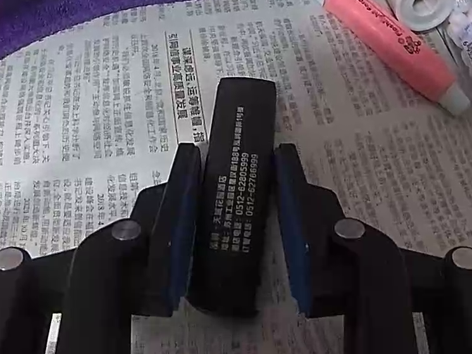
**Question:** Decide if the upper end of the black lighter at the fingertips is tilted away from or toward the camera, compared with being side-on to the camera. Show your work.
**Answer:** Ends: upper (248, 77); lower (222, 316)
Axis, lower to upper (right, down, forward): (0.10, -0.95, 0.29)
Result: Away from the camera.

